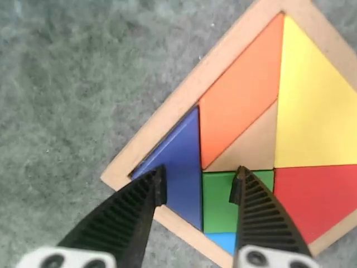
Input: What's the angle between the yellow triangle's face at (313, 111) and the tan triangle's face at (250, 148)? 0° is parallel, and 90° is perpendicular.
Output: 1 degree
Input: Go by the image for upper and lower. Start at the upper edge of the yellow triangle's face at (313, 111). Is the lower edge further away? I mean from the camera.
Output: yes
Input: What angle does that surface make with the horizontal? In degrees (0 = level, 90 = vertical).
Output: 1 degree
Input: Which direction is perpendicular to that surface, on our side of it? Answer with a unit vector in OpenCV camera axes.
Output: x=0.00, y=0.31, z=-0.95
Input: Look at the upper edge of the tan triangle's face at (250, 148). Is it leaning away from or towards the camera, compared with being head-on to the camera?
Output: towards
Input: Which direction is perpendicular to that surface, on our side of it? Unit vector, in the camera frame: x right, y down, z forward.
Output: x=-0.02, y=0.31, z=-0.95
